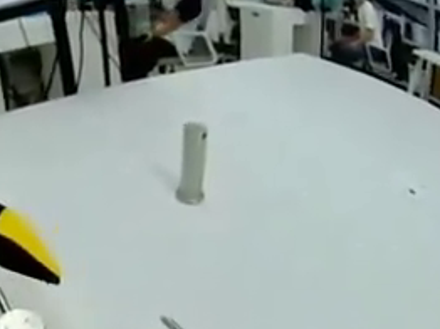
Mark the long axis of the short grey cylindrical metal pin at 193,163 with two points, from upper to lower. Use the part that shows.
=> 196,122 and 189,204
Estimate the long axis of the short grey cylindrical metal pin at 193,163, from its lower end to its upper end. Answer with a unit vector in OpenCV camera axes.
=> x=0.12, y=-0.89, z=-0.44
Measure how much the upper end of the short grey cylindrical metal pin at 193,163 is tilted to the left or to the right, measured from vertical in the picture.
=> 5 deg right
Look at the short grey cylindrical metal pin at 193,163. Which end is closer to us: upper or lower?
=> upper
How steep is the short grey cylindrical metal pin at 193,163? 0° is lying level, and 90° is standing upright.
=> 89 deg
